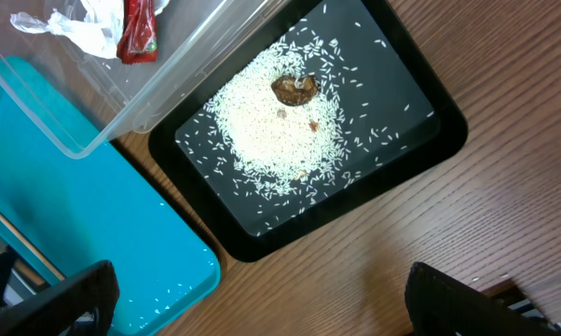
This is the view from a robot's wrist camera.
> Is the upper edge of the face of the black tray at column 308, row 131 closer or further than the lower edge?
Closer
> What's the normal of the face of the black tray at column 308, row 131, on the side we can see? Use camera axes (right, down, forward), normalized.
[-0.21, 0.33, -0.92]
